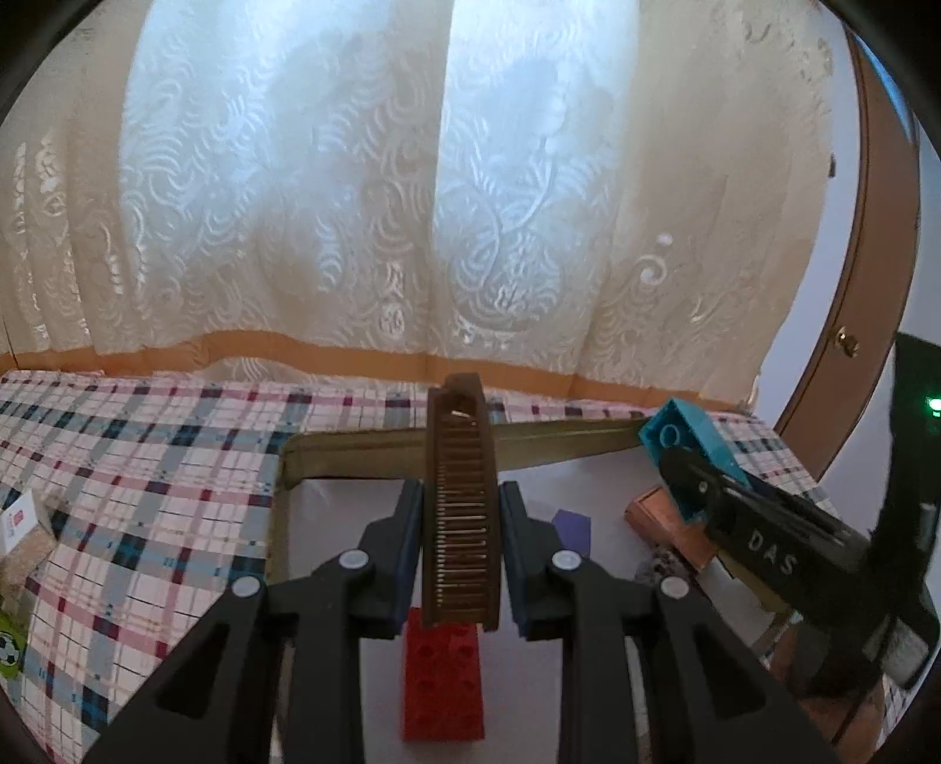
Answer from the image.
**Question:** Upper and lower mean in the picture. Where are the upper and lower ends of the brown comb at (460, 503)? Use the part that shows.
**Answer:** (457, 373) and (463, 632)

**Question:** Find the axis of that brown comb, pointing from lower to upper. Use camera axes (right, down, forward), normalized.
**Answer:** [-0.04, -0.73, 0.69]

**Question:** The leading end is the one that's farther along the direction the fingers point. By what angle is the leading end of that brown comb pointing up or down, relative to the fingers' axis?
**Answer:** 34 degrees up.

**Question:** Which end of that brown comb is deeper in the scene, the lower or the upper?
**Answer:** The upper end.

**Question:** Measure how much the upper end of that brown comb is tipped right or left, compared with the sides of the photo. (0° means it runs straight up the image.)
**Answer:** 1 degree left.

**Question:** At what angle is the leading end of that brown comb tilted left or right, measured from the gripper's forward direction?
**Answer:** 1 degree left.

